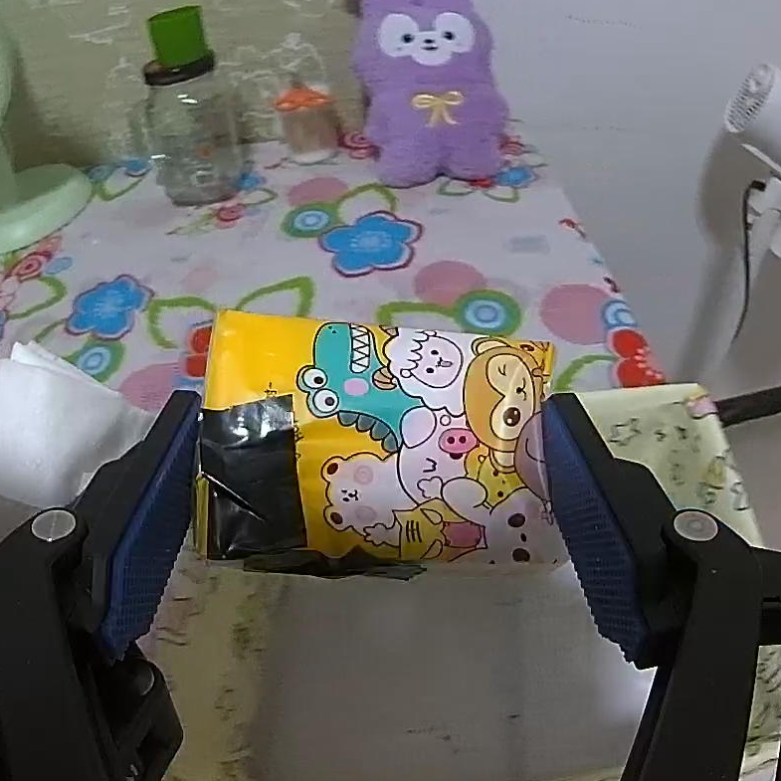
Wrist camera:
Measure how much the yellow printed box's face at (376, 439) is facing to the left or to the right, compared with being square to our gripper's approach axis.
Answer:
to the right by 9 deg
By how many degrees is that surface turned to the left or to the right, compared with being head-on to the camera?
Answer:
to the right by 7 deg
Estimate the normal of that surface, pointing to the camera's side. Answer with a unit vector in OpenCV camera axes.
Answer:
[0.14, -0.20, -0.97]
